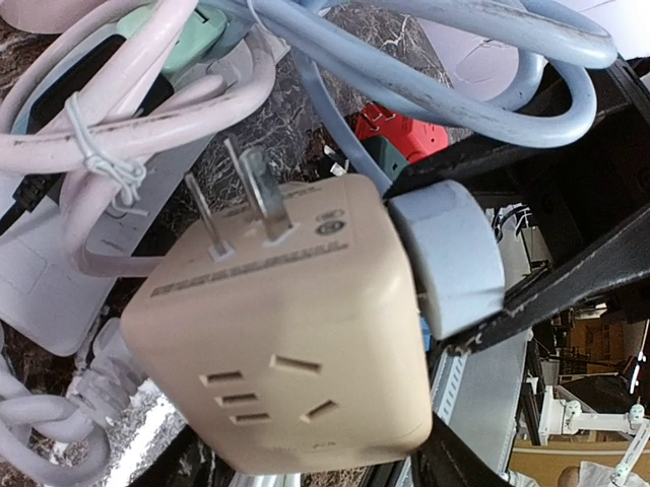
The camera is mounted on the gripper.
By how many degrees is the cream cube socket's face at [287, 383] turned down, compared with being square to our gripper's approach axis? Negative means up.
3
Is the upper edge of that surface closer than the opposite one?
yes
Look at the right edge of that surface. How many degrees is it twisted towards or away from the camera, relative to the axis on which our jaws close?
towards the camera by 1 deg
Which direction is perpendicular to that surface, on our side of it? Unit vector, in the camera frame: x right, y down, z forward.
x=0.00, y=0.45, z=-0.89
